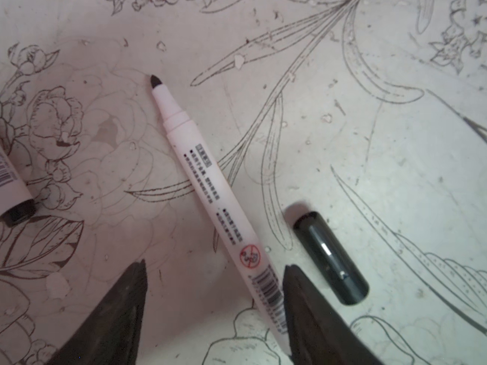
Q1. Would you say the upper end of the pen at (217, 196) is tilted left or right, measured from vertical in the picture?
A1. Left

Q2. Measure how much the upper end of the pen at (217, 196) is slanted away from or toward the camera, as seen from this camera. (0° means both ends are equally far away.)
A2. 7° toward

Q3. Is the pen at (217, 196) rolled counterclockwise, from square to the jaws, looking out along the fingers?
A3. Yes

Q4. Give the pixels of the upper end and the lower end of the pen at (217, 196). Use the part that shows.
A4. (153, 75) and (297, 349)

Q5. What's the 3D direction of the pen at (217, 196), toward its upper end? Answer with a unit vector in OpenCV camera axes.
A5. x=-0.49, y=-0.86, z=-0.10

